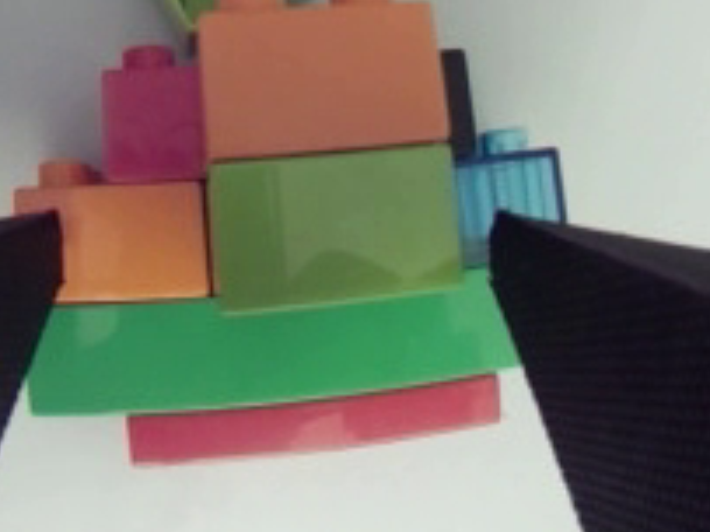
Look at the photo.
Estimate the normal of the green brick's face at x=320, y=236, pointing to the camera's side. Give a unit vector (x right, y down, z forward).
(0.11, 0.15, -0.98)
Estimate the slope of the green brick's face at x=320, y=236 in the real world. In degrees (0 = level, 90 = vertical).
8°.
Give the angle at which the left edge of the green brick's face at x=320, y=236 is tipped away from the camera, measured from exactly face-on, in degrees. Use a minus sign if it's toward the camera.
-4
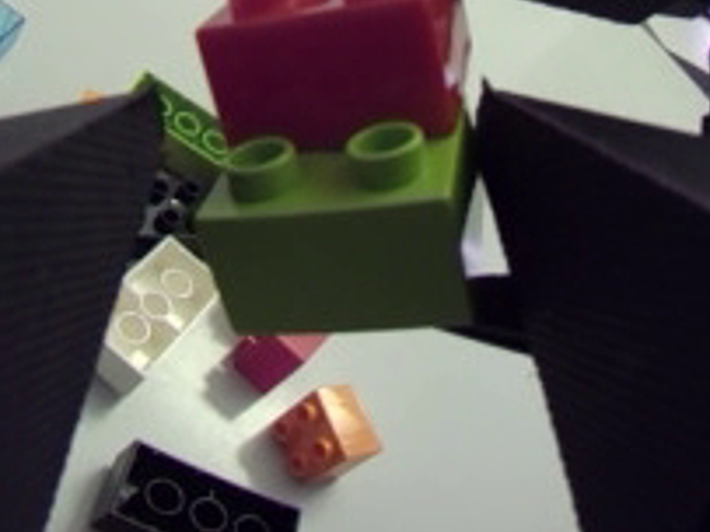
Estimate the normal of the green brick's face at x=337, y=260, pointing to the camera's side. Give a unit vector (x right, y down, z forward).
(-0.12, 0.72, -0.68)
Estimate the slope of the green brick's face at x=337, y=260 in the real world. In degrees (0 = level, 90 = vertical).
88°.
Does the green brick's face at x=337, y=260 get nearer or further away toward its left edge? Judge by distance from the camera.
Further away.
